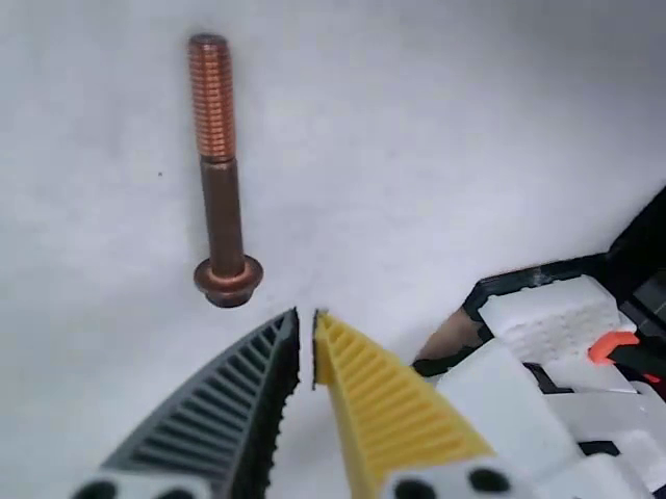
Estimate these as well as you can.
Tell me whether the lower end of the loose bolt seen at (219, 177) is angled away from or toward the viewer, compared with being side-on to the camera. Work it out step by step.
Ends: lower (230, 307); upper (207, 33)
Axis, upper to lower (right, down, forward): [-0.06, 0.84, 0.54]
Result: Away.
